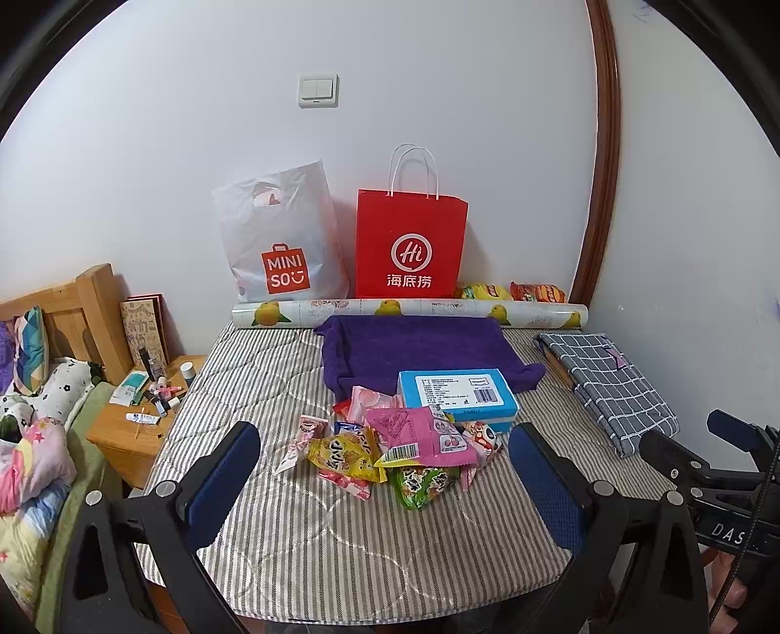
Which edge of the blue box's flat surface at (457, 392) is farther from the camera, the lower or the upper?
the upper edge
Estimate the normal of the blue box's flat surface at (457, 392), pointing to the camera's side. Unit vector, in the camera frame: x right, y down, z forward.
(0.06, -0.87, -0.50)
